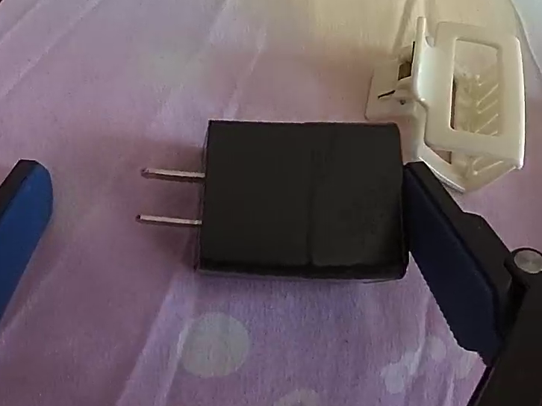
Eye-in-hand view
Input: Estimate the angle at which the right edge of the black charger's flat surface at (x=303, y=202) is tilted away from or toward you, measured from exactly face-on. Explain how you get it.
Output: Normal (right, down, forward): [0.09, -0.22, -0.97]
Result: away from me by 9°
